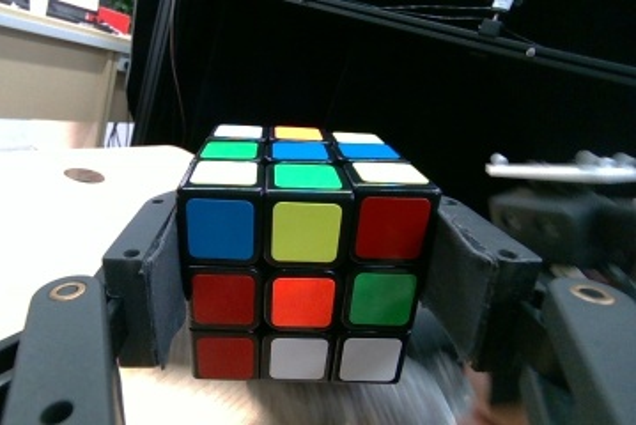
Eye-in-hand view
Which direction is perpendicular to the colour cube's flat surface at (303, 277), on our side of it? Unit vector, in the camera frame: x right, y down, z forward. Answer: (0.13, 0.36, -0.92)
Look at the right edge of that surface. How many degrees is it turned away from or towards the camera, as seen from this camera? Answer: 6° away
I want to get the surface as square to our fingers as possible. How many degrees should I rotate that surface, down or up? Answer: Turn it 3° up
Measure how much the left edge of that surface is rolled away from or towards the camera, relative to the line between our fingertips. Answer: 1° away
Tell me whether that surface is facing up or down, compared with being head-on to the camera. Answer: Down
